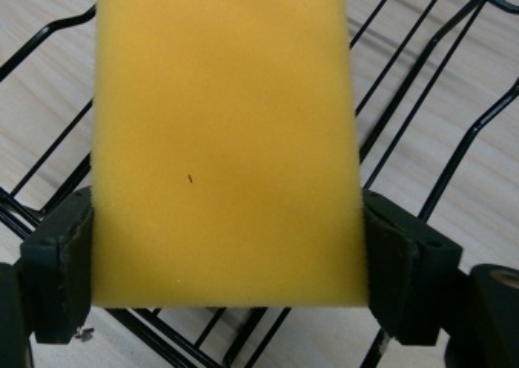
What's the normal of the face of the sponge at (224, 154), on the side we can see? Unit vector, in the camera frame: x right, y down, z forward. (0.20, -0.09, -0.98)
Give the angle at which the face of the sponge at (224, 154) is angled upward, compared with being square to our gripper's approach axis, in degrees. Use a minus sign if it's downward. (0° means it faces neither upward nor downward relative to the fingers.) 23
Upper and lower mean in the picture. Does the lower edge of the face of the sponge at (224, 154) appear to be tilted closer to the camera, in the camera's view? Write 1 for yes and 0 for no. 1
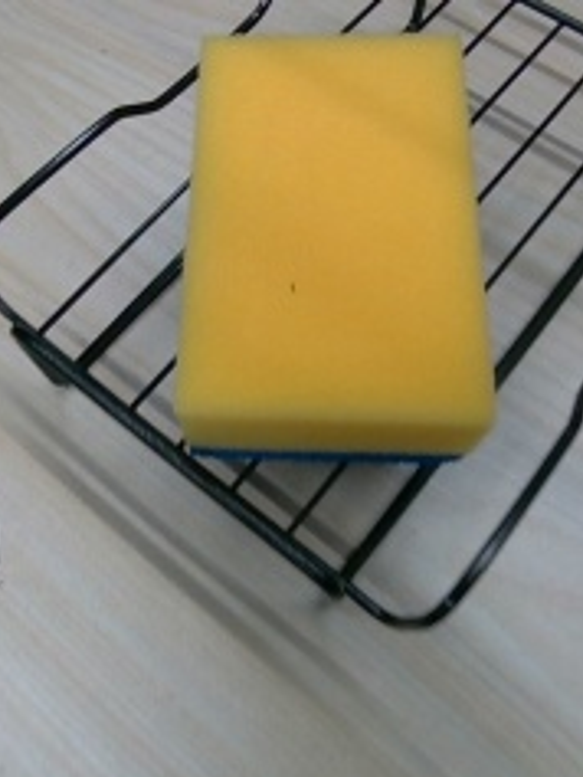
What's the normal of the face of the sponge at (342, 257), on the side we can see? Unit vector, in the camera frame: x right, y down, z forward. (0.00, -0.35, -0.94)
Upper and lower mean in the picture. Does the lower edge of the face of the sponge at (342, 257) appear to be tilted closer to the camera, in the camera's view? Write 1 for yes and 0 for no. 1
